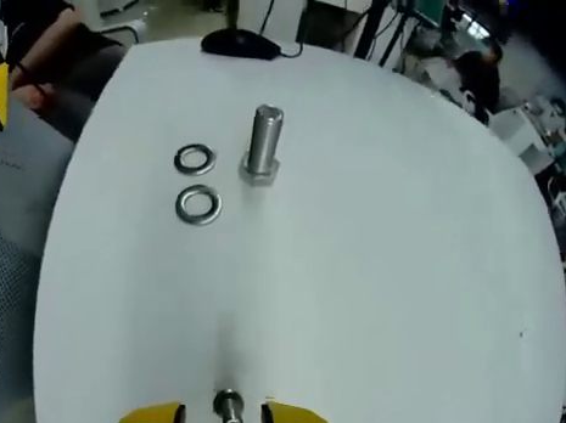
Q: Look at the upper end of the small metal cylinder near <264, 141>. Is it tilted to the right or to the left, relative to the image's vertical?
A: right
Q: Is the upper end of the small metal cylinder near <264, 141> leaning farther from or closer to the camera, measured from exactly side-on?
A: closer
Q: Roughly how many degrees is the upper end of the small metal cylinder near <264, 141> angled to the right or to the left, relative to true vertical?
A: 1 degree left
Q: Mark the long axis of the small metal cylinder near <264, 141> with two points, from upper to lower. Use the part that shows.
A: <270, 105> and <258, 176>
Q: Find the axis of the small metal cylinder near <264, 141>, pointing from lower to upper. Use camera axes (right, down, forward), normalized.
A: x=0.21, y=-0.52, z=-0.83
